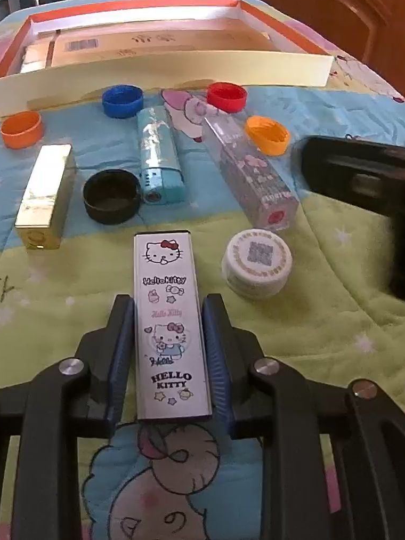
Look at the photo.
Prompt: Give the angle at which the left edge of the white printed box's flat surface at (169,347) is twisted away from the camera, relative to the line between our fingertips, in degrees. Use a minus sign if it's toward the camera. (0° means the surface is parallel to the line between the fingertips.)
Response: 1

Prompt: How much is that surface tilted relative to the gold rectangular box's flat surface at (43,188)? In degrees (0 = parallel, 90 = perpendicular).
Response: 6°

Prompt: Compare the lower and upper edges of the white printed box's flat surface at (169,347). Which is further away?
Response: upper

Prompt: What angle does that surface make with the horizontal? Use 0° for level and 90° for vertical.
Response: 6°

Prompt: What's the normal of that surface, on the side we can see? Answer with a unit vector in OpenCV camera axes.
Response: x=0.08, y=-0.43, z=-0.90

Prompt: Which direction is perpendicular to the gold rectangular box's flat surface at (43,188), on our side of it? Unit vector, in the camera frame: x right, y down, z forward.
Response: x=0.11, y=-0.51, z=-0.85

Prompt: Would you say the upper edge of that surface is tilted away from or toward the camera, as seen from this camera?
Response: away

